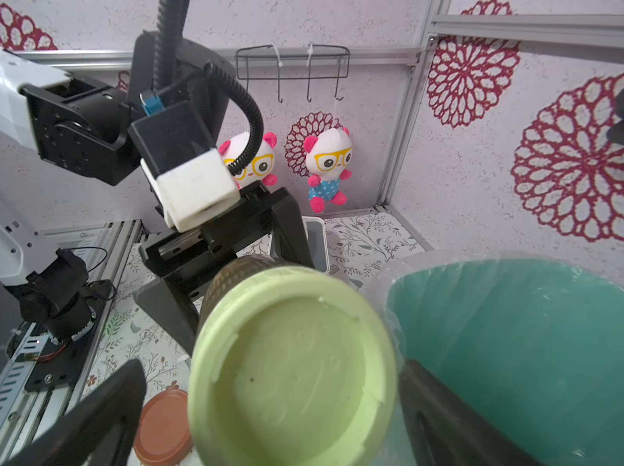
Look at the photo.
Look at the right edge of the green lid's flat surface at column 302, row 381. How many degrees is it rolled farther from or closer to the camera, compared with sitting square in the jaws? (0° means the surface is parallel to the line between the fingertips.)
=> 11° farther from the camera
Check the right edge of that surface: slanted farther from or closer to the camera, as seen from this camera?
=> farther from the camera
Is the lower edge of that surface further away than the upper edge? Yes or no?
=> yes
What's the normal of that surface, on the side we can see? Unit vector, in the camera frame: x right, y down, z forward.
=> [0.32, 0.07, -0.94]
